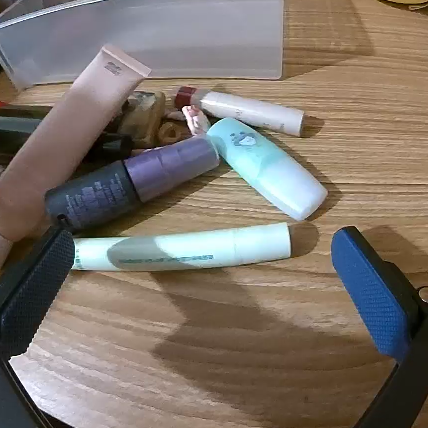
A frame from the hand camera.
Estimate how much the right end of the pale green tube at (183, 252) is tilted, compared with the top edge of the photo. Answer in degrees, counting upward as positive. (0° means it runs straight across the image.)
4
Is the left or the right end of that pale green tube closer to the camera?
right
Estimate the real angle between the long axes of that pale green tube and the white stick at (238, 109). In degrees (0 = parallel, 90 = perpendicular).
30 deg
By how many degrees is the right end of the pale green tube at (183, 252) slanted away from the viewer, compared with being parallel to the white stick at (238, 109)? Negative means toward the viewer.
7
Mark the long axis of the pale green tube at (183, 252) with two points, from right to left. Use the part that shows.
(294, 239) and (71, 256)
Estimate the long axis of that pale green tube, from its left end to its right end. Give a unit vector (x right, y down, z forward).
x=0.99, y=-0.11, z=-0.10
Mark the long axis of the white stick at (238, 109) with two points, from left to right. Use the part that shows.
(172, 93) and (303, 126)
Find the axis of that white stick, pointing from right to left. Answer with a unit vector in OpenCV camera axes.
x=-0.88, y=-0.35, z=0.30
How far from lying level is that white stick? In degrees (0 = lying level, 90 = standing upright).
2 deg
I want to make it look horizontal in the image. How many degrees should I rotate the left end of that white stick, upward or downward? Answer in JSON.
{"turn": "down", "degrees": 14}
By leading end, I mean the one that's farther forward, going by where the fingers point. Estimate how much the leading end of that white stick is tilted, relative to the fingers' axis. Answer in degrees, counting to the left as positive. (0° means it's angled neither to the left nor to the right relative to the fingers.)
62
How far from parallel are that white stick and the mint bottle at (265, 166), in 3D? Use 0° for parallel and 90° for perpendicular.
26 deg
